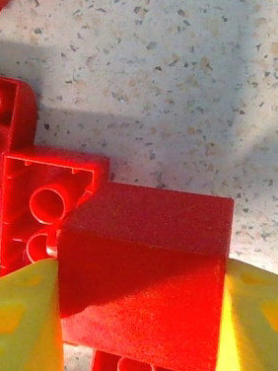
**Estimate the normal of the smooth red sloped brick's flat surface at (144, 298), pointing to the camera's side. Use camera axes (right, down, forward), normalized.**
[-0.21, 0.31, -0.93]

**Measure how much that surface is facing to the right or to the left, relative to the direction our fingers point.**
Left by 13°.

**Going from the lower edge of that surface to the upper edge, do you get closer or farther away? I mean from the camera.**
Closer.

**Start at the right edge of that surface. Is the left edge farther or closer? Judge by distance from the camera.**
Farther.

